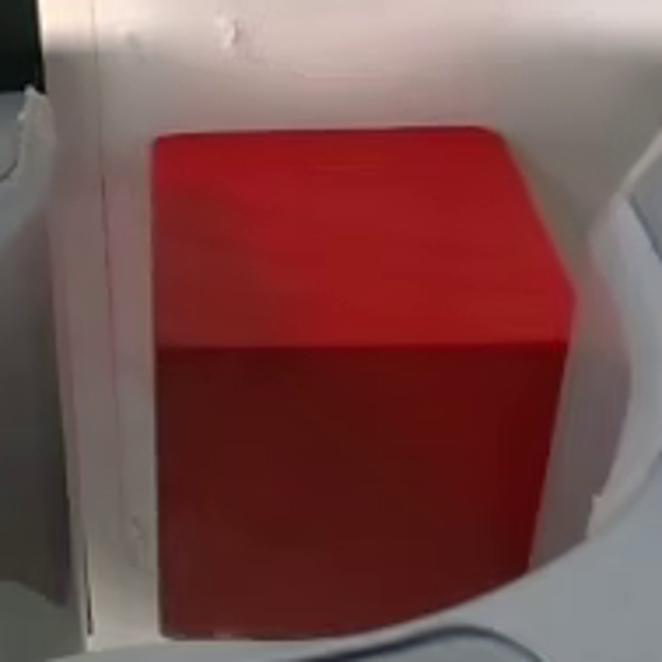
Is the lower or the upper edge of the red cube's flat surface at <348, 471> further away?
Lower.
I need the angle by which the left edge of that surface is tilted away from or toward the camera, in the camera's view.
Toward by 7 degrees.
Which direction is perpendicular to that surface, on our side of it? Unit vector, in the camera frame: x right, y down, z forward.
x=0.09, y=0.53, z=-0.84
